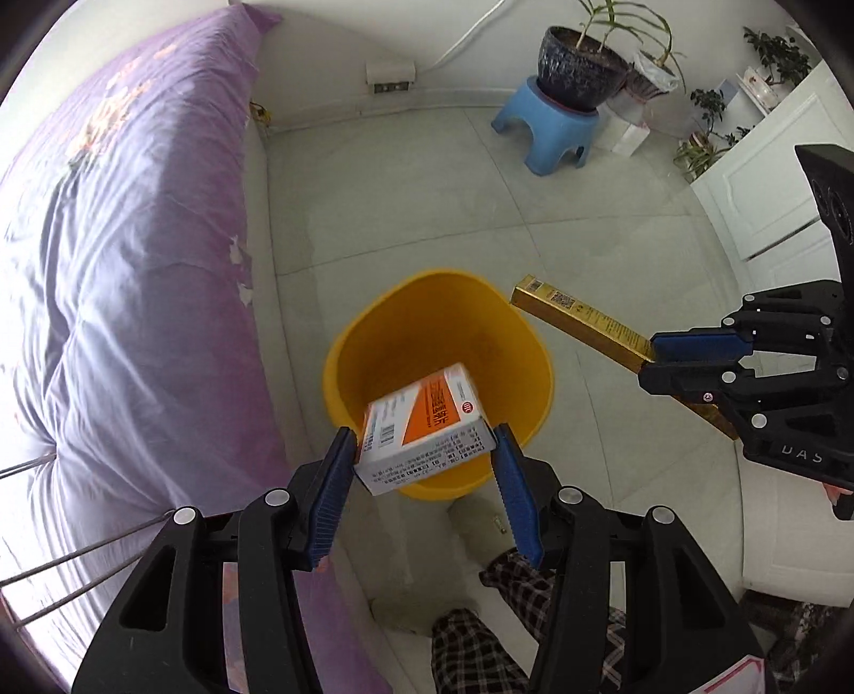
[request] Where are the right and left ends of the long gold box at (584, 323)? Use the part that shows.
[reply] (650, 364) and (515, 285)
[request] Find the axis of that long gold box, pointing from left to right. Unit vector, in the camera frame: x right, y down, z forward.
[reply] x=0.78, y=0.50, z=-0.37
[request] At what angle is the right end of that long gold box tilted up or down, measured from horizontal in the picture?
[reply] down by 31 degrees
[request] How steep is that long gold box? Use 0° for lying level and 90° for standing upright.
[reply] 20 degrees
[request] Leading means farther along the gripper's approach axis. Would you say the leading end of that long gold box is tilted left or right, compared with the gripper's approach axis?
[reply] left
